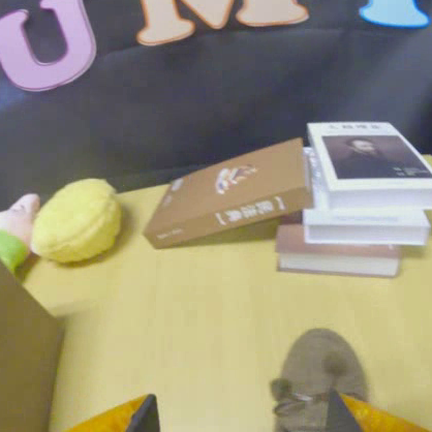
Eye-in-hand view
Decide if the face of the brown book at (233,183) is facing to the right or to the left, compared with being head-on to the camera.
To the left
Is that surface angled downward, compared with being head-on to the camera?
Nope
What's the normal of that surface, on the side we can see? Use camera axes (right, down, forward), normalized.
[-0.47, -0.74, -0.49]
